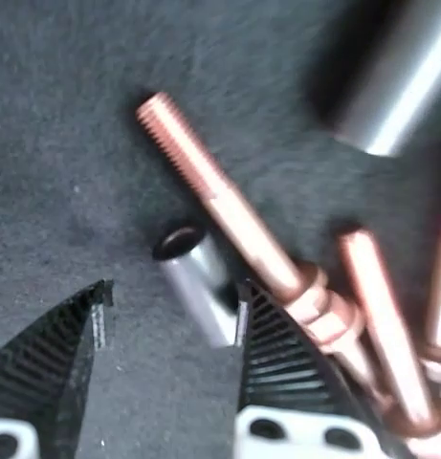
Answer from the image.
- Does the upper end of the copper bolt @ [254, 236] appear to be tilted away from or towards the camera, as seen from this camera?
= Towards
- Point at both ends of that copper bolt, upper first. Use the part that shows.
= [143, 104] and [386, 392]
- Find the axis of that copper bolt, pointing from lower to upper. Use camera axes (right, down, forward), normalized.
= [-0.59, -0.70, -0.40]
